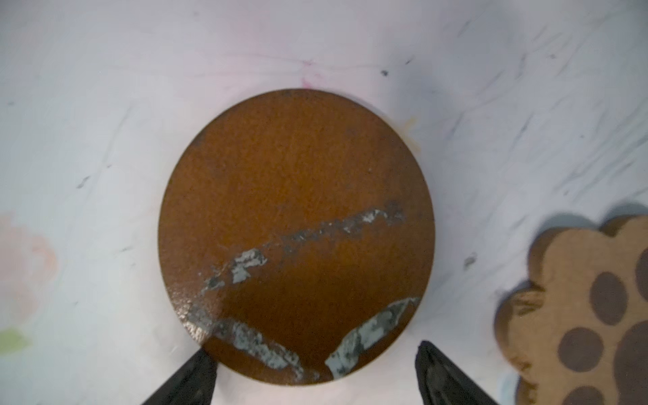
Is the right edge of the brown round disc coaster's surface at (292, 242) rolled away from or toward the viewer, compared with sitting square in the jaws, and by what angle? 6° away from the viewer
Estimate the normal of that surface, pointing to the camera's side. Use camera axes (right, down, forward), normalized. [0.13, -0.07, -0.99]
